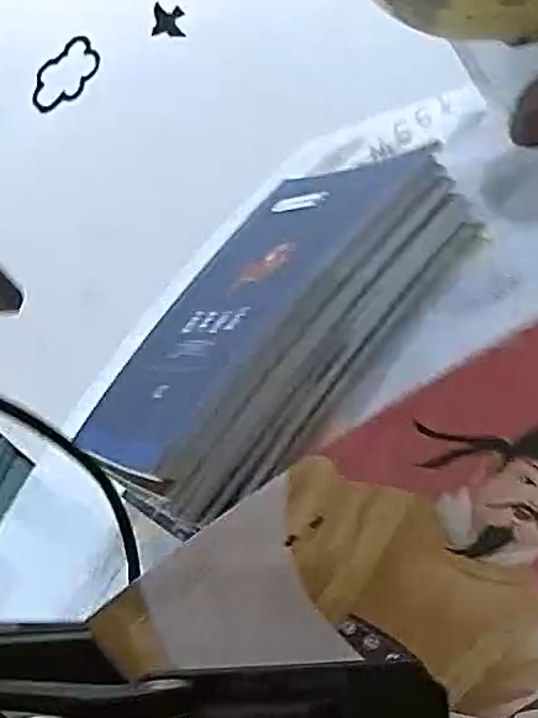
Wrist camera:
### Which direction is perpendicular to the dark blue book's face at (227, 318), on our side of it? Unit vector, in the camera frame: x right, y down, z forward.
x=-0.61, y=-0.68, z=-0.41

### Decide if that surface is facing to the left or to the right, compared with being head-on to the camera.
To the left.

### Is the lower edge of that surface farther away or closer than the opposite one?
Closer.

